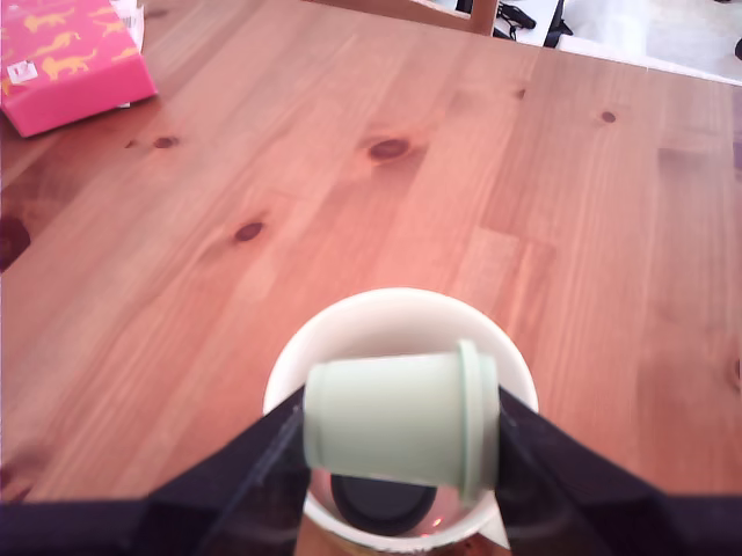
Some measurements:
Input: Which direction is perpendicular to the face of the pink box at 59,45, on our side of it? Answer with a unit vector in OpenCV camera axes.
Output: (0.00, -0.57, -0.82)
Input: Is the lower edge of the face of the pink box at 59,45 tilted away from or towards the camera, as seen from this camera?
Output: Towards
